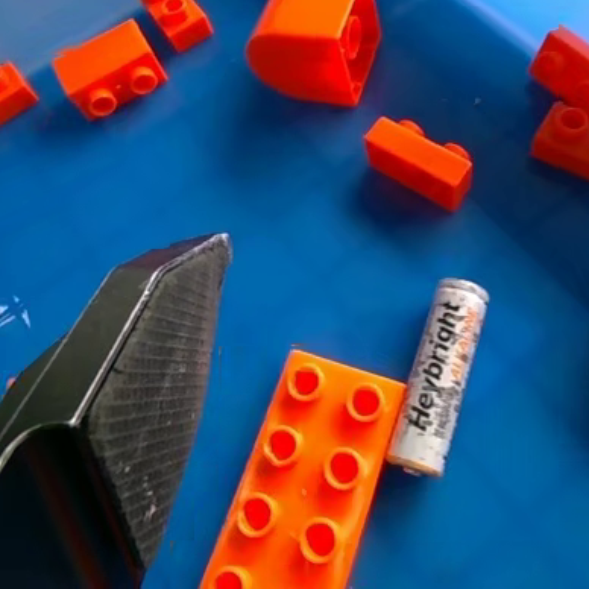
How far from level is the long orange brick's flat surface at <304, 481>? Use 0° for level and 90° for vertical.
1 degree
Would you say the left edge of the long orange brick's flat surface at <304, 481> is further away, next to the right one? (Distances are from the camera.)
yes
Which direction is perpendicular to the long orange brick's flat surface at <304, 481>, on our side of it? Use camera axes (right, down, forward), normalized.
x=-0.19, y=-0.32, z=-0.93
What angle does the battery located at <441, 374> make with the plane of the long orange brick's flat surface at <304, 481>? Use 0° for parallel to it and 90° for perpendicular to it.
1 degree
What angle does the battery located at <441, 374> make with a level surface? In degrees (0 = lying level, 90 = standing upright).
2 degrees
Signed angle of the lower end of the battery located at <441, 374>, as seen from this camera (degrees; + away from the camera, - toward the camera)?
-11
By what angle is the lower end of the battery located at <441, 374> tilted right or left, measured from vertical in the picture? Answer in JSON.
{"direction": "left", "degrees": 16}
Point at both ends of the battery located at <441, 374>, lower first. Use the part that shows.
<412, 472> and <468, 280>
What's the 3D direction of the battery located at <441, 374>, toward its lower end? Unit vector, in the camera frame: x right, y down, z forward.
x=-0.36, y=0.91, z=-0.22
